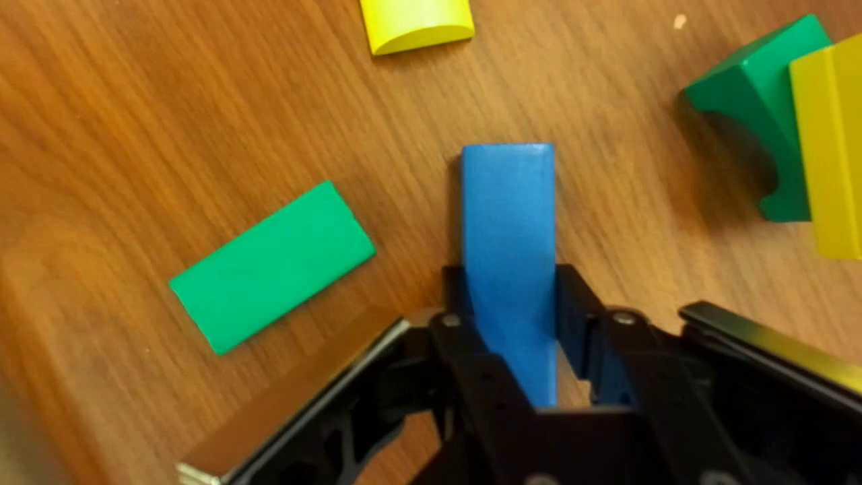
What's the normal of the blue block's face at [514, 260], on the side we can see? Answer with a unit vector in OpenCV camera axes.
x=-0.04, y=-0.01, z=-1.00

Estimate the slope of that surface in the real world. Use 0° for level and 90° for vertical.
7°

